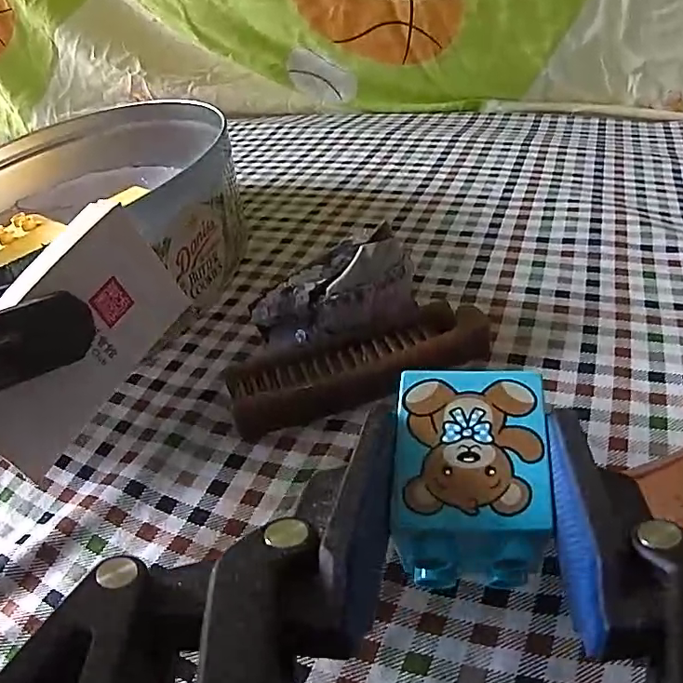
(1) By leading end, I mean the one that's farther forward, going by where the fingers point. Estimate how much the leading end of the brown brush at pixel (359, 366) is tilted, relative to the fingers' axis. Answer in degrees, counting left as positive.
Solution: -63
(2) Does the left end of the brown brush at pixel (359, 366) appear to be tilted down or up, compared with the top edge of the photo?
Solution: Down.
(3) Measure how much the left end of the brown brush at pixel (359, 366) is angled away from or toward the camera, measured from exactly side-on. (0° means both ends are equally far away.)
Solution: 10° toward the camera.
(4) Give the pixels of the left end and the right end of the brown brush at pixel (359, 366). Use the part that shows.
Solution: (231, 412) and (487, 318)
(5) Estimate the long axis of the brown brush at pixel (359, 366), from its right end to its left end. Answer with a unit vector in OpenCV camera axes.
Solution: (-0.93, 0.33, -0.15)
